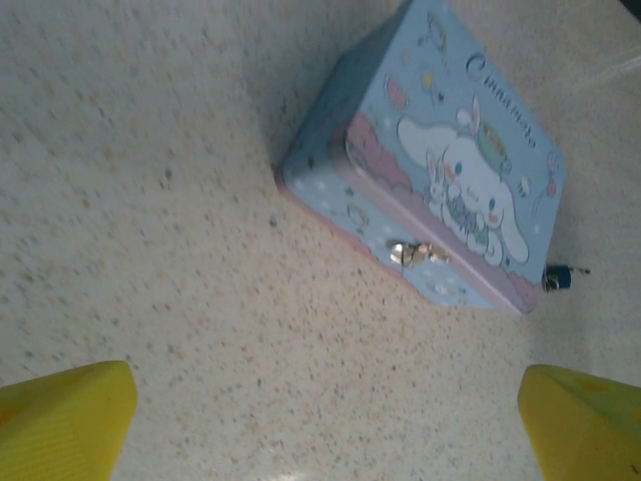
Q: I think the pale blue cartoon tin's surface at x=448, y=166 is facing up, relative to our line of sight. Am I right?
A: Yes.
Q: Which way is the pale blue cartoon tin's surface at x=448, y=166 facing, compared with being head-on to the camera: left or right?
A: Right.
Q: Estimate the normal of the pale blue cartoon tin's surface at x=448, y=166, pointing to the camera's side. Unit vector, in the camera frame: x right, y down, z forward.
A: [0.54, -0.07, -0.84]
